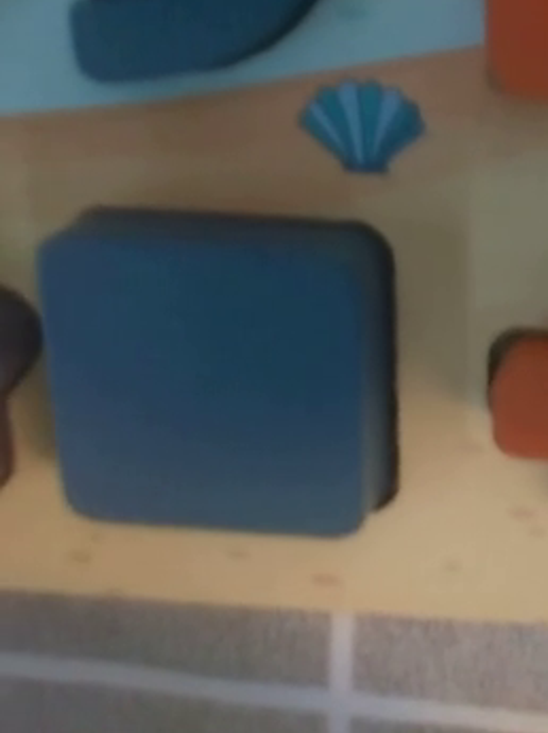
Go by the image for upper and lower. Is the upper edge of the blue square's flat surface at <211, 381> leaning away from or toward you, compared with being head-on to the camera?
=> toward
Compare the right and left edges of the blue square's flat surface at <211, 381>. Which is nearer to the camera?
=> the right edge
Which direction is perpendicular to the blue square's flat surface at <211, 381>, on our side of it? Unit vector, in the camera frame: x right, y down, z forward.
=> [-0.31, 0.38, -0.87]
